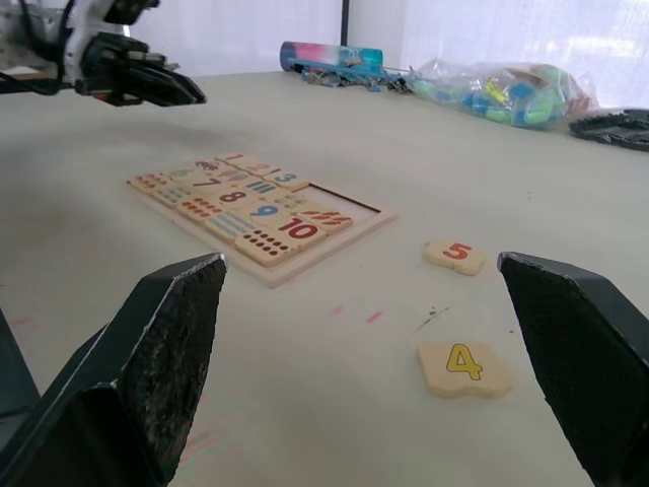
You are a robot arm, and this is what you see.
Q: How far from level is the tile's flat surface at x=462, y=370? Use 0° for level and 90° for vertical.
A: 1 degree
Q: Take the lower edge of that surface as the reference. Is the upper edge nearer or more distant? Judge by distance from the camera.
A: more distant
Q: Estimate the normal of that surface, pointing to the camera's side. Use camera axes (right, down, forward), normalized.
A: x=0.02, y=-0.87, z=-0.50
